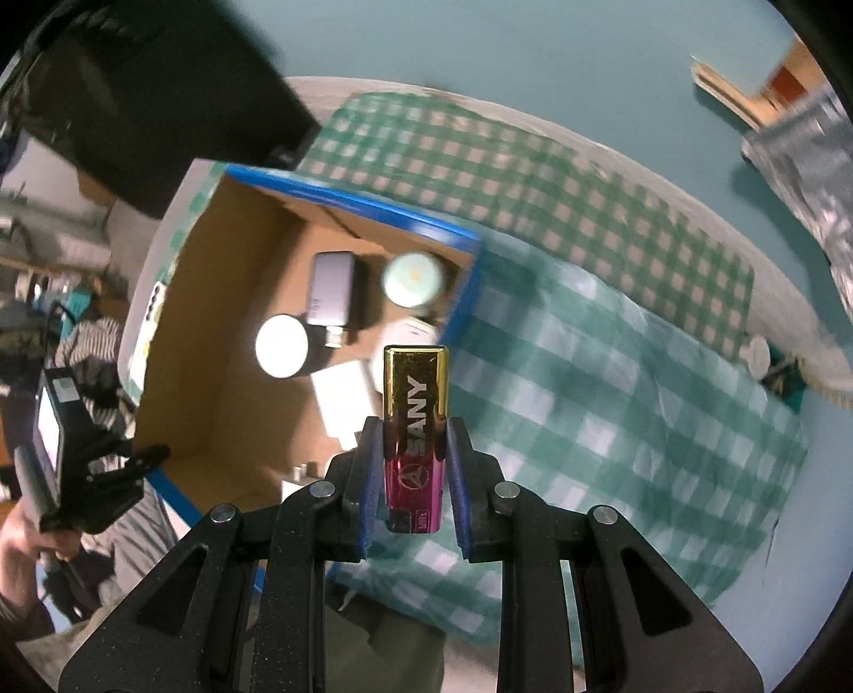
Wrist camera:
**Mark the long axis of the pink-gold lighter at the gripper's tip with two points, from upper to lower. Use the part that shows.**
<418, 345> and <411, 533>

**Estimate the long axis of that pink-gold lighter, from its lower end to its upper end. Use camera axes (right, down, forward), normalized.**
(0.04, -1.00, -0.08)

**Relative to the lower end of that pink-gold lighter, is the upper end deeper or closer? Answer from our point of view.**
Closer

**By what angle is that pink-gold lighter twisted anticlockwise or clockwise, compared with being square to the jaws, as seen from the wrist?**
Clockwise by 2 degrees

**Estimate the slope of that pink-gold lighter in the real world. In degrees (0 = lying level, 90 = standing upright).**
7 degrees

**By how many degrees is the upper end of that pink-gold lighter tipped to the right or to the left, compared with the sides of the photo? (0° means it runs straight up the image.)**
Right by 2 degrees

